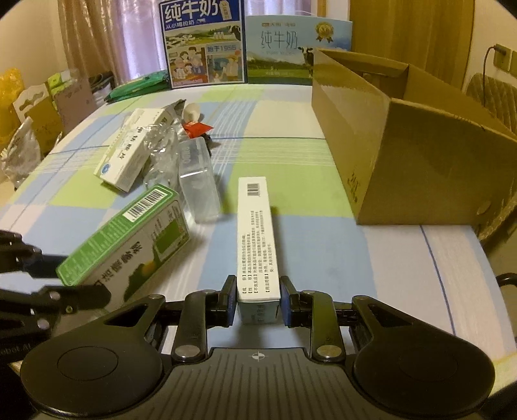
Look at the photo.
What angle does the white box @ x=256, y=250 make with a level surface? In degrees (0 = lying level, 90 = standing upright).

1 deg

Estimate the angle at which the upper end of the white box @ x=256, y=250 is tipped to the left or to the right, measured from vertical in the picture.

3 deg left

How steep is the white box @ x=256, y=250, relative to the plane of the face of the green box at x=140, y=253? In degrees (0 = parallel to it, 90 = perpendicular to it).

34 deg

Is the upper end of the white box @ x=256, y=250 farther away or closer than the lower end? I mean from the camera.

farther away

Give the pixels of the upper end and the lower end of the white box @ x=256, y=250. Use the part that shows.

x=252, y=177 and x=260, y=323

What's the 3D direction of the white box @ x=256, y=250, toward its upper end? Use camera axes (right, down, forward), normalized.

[-0.05, -0.68, 0.73]

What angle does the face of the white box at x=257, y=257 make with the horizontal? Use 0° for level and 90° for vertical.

2 deg

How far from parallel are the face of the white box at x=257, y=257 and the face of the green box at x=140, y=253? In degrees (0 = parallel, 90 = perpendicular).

87 deg

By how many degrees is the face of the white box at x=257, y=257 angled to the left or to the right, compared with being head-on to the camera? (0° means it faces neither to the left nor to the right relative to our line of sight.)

3 deg left

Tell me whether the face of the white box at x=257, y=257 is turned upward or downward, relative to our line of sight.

up

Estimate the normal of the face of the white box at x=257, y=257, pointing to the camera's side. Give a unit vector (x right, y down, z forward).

[-0.04, -0.73, -0.68]

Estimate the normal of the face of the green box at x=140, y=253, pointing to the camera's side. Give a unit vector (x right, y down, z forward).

[0.85, 0.30, -0.44]

